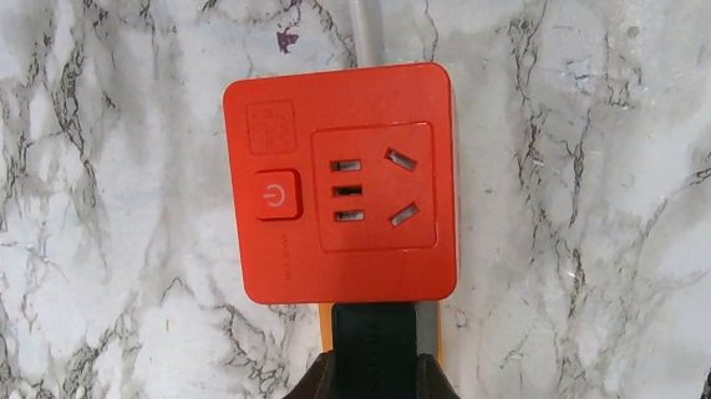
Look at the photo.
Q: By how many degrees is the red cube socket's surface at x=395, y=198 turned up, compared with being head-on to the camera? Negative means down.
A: -5
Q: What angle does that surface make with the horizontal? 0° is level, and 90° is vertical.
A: 4 degrees
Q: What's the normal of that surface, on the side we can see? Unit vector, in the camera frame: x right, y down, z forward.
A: (-0.17, 0.09, -0.98)
